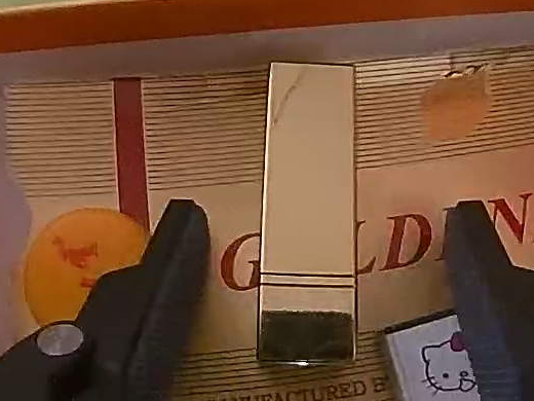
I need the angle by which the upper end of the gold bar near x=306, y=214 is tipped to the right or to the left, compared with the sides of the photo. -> Right by 2 degrees
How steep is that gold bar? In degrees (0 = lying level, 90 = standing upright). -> 2 degrees
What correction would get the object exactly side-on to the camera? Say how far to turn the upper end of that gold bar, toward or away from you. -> Turn it toward me by 17 degrees
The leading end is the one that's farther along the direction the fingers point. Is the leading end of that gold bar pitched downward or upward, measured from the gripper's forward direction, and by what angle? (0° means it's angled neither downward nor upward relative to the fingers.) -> Up by 44 degrees
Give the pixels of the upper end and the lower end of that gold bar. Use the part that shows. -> x=312, y=64 and x=301, y=363
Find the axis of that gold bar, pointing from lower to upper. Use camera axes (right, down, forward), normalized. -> x=0.06, y=-0.95, z=0.30
